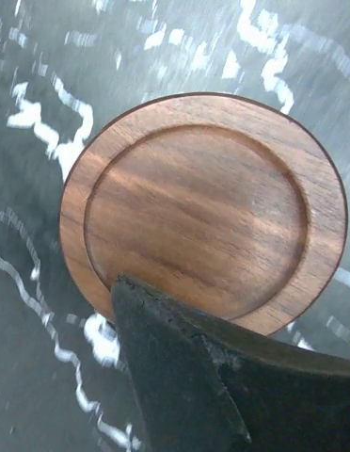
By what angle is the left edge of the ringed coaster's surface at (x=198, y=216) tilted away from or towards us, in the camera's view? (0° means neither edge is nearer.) 5° towards.
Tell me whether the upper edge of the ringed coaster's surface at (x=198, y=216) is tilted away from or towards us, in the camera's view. Towards.
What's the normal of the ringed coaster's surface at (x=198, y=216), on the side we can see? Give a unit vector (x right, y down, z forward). (0.03, 0.21, -0.98)
